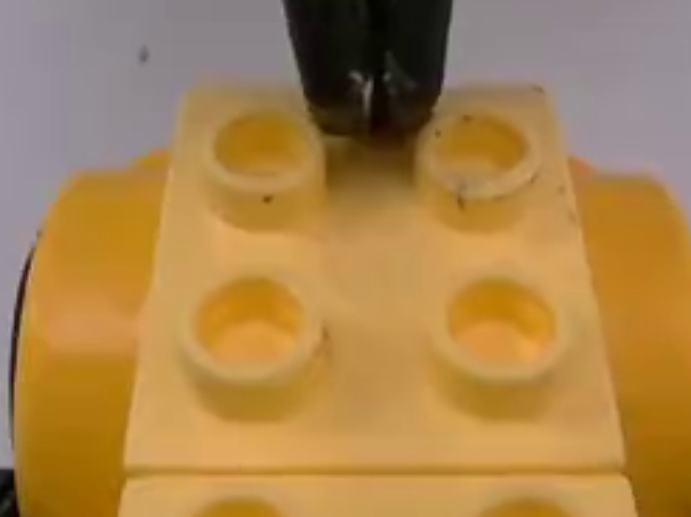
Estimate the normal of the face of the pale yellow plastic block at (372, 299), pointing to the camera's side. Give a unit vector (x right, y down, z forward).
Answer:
[0.00, -0.60, -0.80]
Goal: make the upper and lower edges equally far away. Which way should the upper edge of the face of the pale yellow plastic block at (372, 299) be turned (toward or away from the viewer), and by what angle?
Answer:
Turn it toward the viewer by 35 degrees
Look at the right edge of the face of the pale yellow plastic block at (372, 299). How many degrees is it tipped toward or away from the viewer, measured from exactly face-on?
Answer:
Away by 1 degree
